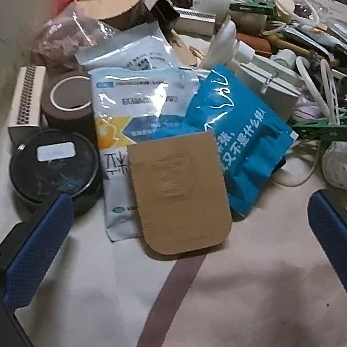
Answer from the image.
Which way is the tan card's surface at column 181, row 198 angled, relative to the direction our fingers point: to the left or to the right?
right
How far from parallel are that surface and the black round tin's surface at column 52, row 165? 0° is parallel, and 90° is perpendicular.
28 deg
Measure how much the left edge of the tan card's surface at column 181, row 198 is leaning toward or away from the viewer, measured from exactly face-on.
7 deg toward
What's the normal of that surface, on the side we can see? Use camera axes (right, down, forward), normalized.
[0.09, -0.03, -1.00]
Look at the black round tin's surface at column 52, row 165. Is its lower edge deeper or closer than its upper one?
closer
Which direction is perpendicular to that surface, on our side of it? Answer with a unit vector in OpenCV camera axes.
[0.14, -0.49, -0.86]
